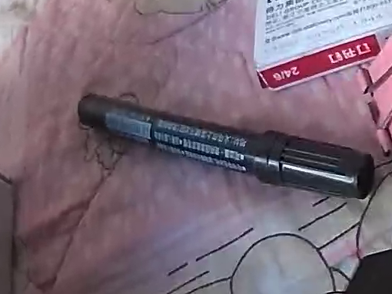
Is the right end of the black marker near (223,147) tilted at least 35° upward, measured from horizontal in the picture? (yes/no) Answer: no
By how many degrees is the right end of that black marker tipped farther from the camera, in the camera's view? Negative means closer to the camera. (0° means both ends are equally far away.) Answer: -43
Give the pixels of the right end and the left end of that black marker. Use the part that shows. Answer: (374,181) and (78,104)
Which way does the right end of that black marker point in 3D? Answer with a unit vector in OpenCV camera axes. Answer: (0.73, 0.17, -0.66)
